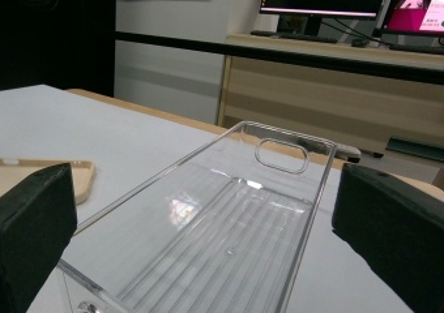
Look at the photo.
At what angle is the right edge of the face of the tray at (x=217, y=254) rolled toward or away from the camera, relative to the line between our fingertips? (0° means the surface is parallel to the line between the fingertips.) away from the camera by 4 degrees
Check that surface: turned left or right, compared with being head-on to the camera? right
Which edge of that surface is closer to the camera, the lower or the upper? the lower edge
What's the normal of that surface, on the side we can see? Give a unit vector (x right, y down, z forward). [0.14, -0.90, -0.42]
